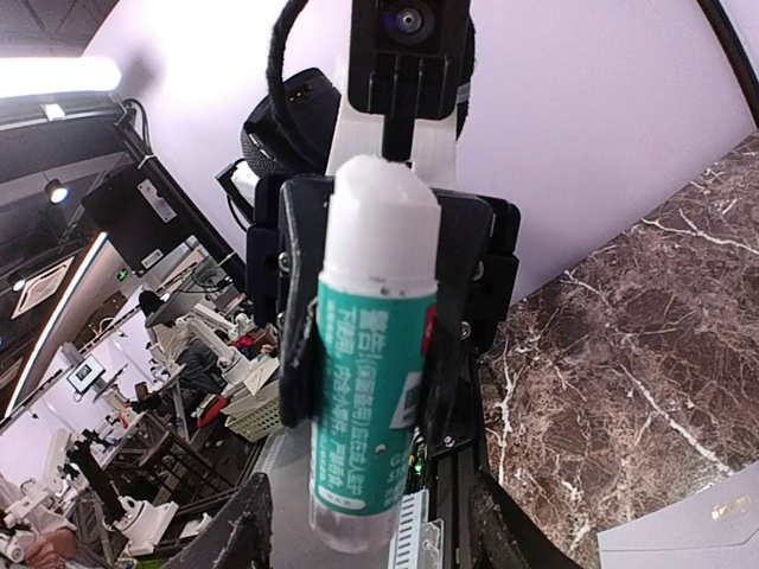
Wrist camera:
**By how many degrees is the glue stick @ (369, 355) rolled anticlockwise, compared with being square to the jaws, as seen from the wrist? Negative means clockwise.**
-6

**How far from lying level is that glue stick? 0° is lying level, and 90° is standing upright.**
46°

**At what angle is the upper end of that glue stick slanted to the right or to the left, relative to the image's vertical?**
6° to the right

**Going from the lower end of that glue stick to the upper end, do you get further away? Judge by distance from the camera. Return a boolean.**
False

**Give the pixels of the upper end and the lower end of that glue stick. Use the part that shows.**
(390, 157) and (347, 552)

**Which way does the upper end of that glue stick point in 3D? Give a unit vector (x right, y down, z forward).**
x=0.10, y=-0.97, z=-0.24

